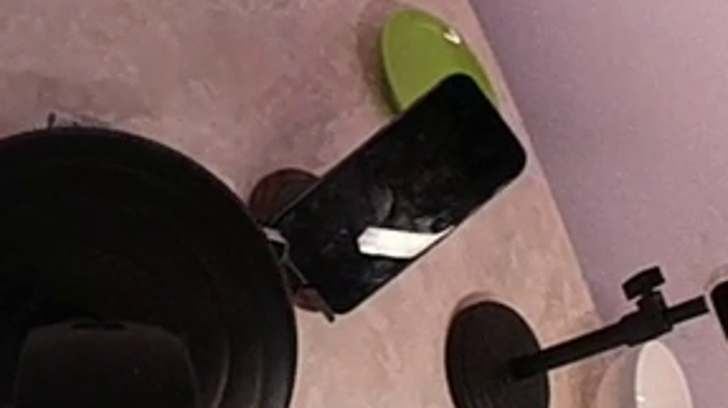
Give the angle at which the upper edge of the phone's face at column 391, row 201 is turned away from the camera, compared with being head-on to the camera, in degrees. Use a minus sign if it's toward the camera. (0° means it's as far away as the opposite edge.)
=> -8
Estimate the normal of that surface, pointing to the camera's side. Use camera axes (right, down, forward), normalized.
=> x=0.07, y=0.14, z=-0.99
